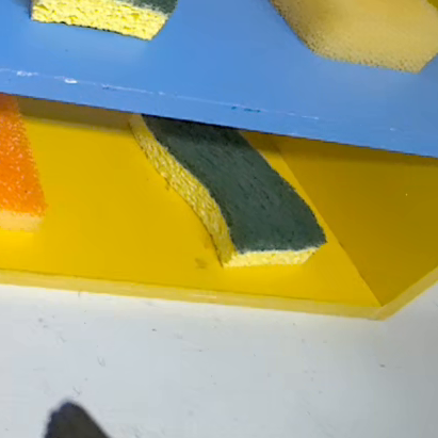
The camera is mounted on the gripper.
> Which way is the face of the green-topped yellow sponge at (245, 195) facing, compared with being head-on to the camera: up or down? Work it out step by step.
Normal (right, down, forward): (0.57, -0.56, -0.60)
Result: Up
